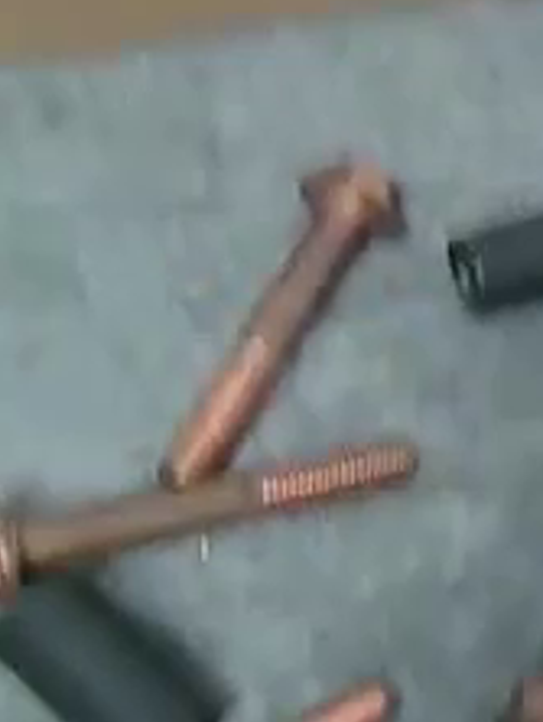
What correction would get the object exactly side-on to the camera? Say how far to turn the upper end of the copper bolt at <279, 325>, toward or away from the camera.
Turn it 23° toward the camera.
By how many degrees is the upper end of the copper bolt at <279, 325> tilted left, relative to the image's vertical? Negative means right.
-32
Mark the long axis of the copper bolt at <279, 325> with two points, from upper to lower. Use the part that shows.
<377, 167> and <177, 489>
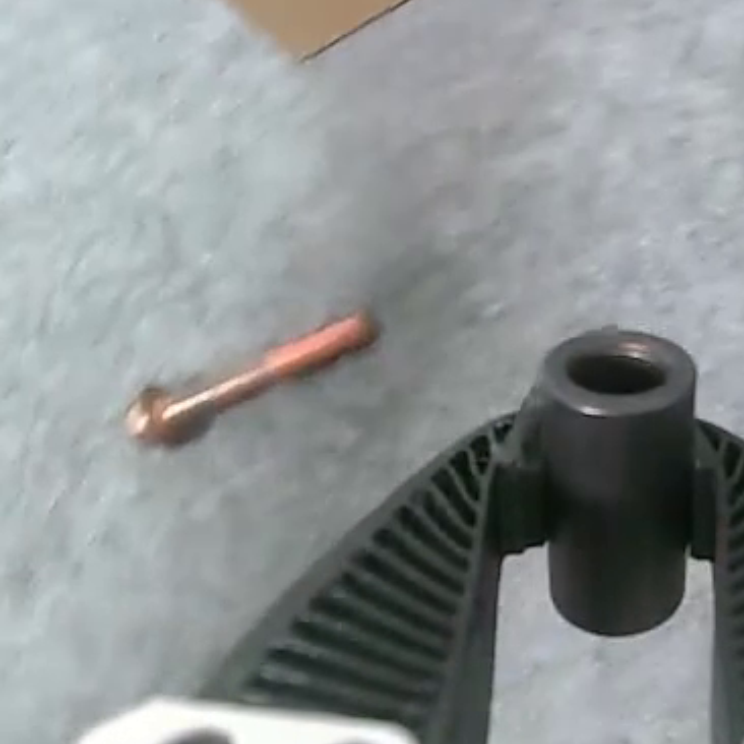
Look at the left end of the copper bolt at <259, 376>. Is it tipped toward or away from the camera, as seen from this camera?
Away.
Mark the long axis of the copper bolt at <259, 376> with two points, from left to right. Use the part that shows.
<132, 439> and <373, 320>
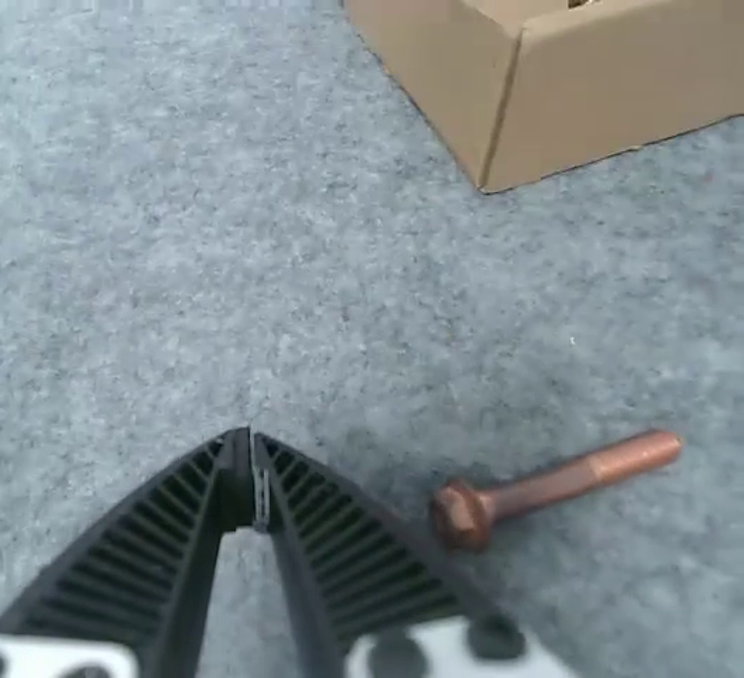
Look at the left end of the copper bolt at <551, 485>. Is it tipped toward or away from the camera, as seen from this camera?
Toward.
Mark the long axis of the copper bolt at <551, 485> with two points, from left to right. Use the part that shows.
<434, 525> and <680, 440>
